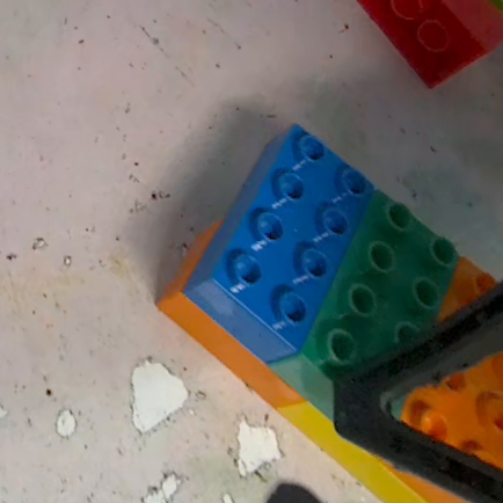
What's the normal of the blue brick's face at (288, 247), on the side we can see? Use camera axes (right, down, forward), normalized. x=0.41, y=-0.26, z=-0.88
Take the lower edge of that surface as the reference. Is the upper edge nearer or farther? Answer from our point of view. farther
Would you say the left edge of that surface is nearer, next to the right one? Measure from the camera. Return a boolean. true
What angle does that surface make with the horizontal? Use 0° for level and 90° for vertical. 5°
